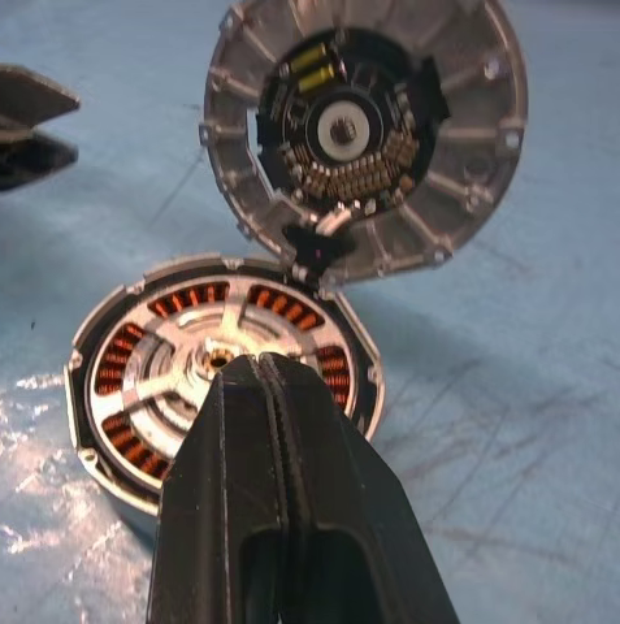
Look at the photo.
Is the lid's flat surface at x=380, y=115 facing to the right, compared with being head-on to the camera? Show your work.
Normal (right, down, forward): x=-0.45, y=0.41, z=-0.79
Result: nope

